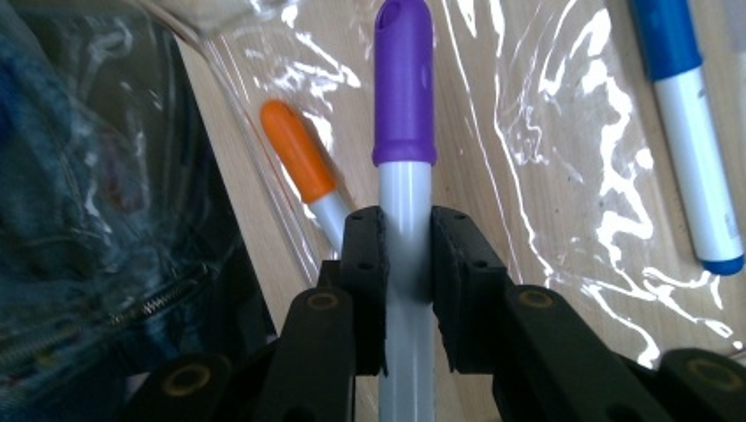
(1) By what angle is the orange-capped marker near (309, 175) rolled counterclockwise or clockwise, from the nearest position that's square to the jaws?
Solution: Counterclockwise by 29 degrees
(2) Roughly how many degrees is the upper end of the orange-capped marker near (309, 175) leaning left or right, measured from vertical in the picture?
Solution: Left by 29 degrees
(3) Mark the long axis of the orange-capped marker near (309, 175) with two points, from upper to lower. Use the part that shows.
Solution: (268, 100) and (349, 246)
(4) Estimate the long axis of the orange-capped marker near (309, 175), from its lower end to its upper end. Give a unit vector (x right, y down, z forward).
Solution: x=-0.48, y=-0.88, z=-0.07
